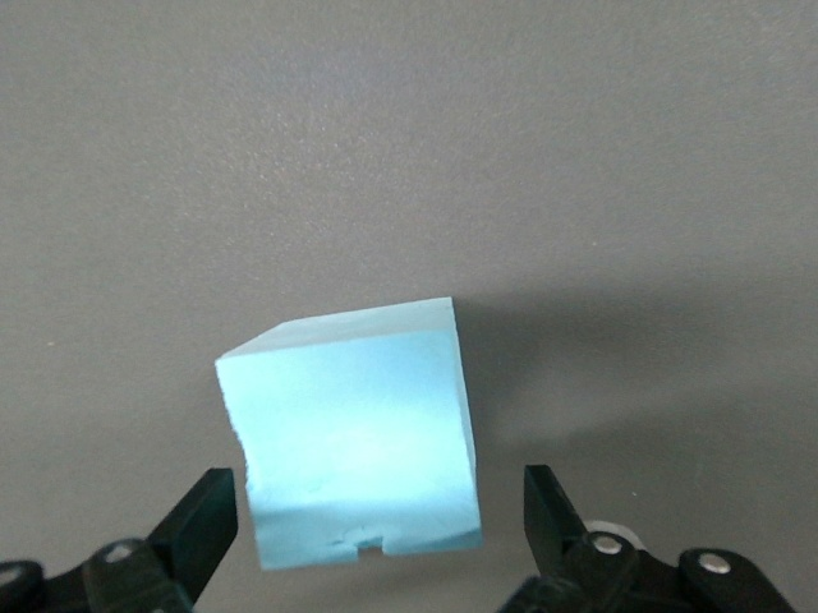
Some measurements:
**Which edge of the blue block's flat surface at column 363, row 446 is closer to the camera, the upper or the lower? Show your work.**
Normal (right, down, forward): x=-0.08, y=0.11, z=-0.99
Result: the upper edge

